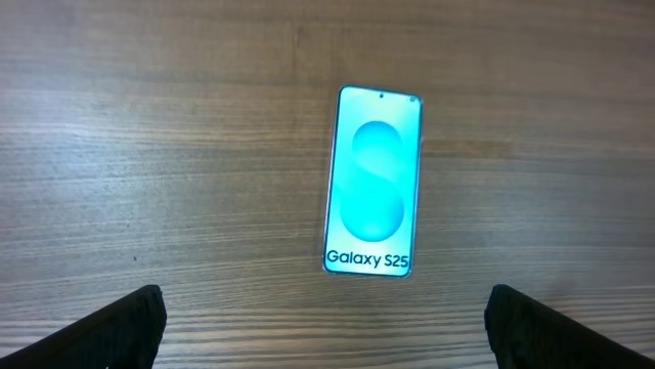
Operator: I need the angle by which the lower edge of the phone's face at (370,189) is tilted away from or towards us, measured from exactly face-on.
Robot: Towards us by 5°.
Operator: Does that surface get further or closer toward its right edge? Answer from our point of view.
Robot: Further.
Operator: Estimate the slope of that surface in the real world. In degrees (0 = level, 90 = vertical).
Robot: 1°.
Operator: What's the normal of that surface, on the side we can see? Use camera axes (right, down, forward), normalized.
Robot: x=0.14, y=-0.09, z=-0.99
